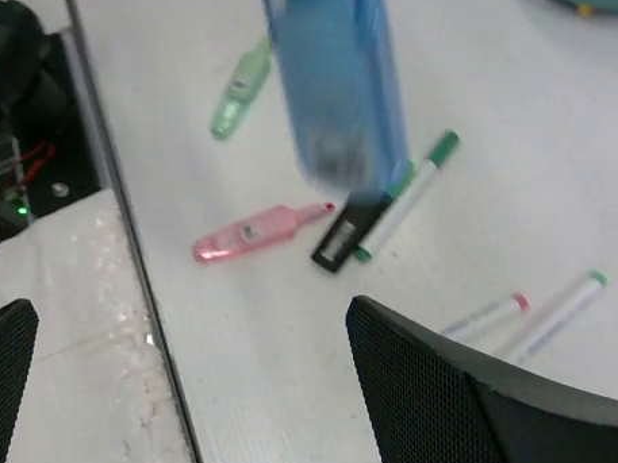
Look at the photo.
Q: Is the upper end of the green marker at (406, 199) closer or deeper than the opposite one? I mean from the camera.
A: Deeper
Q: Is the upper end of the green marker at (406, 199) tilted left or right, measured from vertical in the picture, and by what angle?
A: 37° right
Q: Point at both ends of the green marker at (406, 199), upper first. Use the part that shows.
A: (456, 133) and (360, 260)
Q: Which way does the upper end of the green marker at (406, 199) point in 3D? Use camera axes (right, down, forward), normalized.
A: (0.59, -0.78, 0.22)
